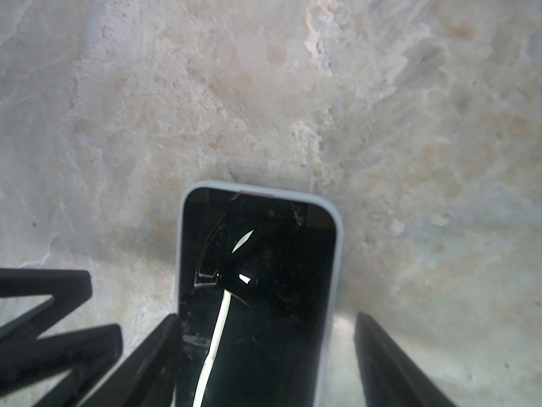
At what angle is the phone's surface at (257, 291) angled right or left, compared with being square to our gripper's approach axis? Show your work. Normal (right, down, forward): [-0.21, 0.17, -0.96]
Fingers: [-0.02, -0.50, 0.86]
Result: 14 degrees left
